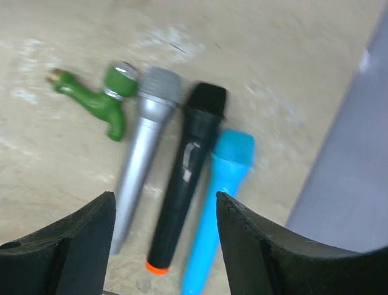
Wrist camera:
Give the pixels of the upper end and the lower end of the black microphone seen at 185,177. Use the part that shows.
214,85 and 154,273
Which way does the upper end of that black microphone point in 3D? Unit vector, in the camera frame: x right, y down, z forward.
x=0.29, y=-0.93, z=-0.23
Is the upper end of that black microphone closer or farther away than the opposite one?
Closer.
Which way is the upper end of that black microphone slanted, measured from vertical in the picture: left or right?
Right.
